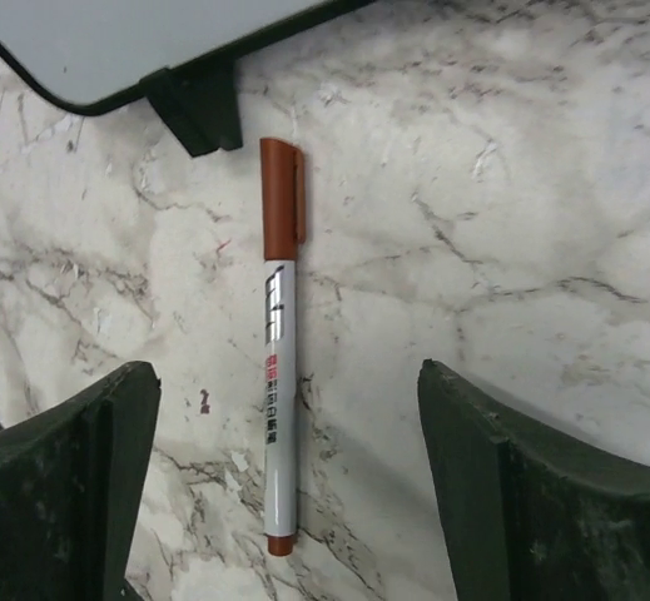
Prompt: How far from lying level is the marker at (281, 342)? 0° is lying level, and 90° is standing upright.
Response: 0°

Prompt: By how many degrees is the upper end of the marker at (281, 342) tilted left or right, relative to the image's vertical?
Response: right by 1°

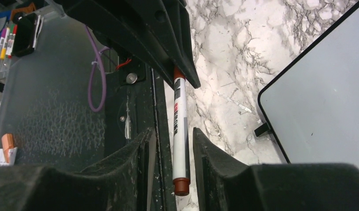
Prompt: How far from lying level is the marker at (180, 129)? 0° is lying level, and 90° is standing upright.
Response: 20°

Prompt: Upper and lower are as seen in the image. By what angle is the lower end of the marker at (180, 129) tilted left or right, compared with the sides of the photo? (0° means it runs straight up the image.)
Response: right by 2°

